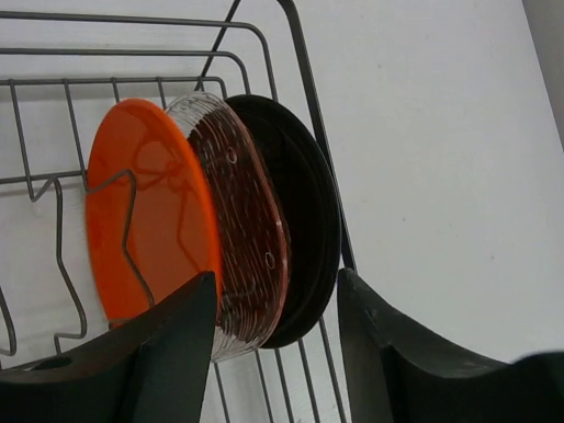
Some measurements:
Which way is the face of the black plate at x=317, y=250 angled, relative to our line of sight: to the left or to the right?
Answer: To the left.
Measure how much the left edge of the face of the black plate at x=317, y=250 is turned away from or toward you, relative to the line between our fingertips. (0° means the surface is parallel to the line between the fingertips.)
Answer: 29° away from me.
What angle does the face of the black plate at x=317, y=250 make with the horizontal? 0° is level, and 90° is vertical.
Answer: 56°.
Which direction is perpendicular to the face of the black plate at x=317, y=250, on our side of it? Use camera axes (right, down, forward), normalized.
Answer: [-0.51, 0.01, -0.86]
